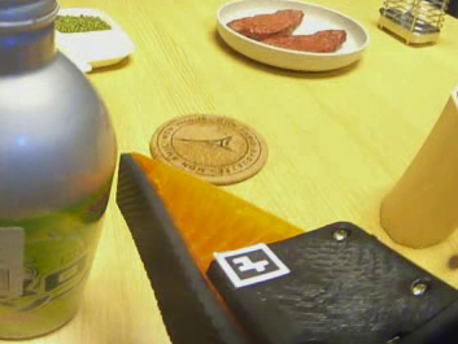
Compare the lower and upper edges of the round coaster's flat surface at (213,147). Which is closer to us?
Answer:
lower
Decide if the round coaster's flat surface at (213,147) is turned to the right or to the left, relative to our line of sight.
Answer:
right
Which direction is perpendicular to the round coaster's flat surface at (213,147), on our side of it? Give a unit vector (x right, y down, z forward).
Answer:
[0.27, -0.66, -0.70]
